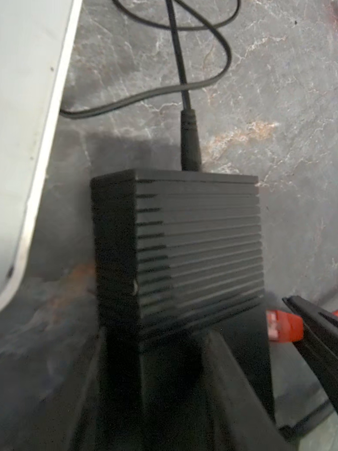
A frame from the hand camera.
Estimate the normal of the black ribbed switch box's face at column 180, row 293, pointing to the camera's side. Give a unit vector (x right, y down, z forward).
x=0.62, y=-0.03, z=-0.78
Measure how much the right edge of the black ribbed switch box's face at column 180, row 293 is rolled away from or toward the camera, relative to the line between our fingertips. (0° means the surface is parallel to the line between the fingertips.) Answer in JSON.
{"direction": "away", "degrees": 34}
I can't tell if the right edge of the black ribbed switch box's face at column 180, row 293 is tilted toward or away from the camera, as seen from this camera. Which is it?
away
